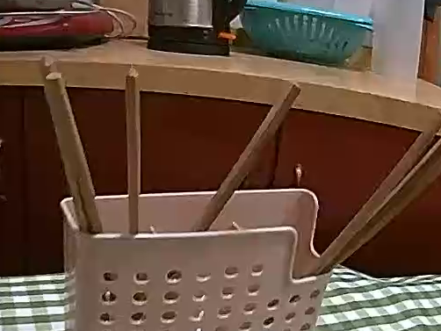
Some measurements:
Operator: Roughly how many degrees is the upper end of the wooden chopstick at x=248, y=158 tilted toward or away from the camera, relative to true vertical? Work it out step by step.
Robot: Ends: upper x=297, y=84; lower x=196, y=233
Axis, lower to upper (right, down, forward): [0.56, -0.80, -0.22]
Up: [0.11, -0.96, -0.27]
Result: 3° away
